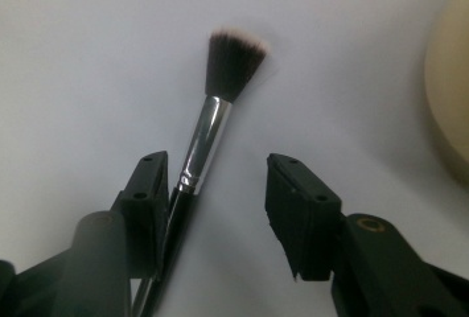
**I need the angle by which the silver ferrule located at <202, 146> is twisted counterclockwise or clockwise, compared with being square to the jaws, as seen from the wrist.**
19° clockwise

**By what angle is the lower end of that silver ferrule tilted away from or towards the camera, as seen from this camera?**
6° away

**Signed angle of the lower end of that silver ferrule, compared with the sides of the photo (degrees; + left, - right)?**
20

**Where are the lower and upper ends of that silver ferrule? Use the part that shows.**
<186, 192> and <219, 98>

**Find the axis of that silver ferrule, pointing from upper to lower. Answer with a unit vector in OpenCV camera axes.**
(-0.35, 0.93, 0.11)

